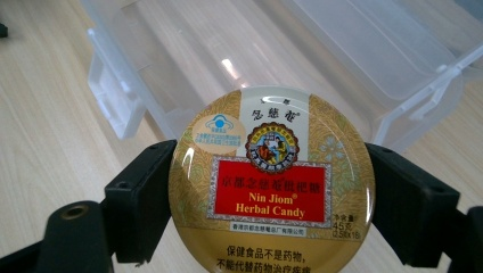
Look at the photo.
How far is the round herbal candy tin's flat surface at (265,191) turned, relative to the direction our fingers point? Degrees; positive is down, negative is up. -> -27
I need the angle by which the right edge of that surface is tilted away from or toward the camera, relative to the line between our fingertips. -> 4 degrees toward
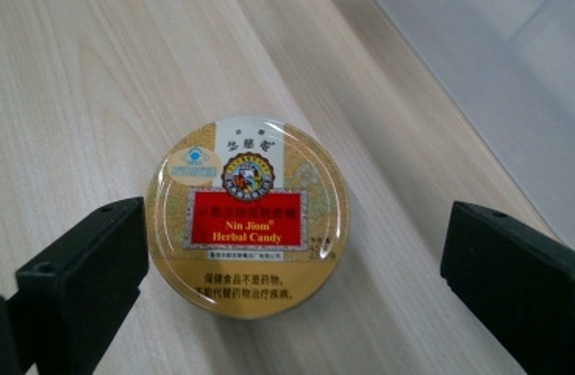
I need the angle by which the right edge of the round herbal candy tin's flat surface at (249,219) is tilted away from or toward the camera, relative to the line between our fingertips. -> 1 degree toward
